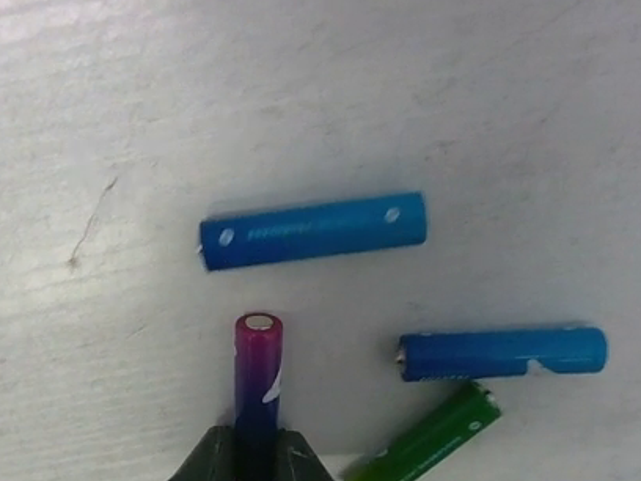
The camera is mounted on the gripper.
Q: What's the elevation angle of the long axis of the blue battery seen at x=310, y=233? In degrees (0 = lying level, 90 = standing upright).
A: 1°
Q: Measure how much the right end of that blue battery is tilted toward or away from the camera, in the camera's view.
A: Away from the camera by 1°
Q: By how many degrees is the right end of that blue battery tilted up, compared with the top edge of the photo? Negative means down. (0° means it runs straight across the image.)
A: 8
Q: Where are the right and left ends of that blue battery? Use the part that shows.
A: x=425, y=217 and x=200, y=248
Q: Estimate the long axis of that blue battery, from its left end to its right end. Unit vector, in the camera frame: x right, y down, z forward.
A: (0.99, -0.13, 0.03)
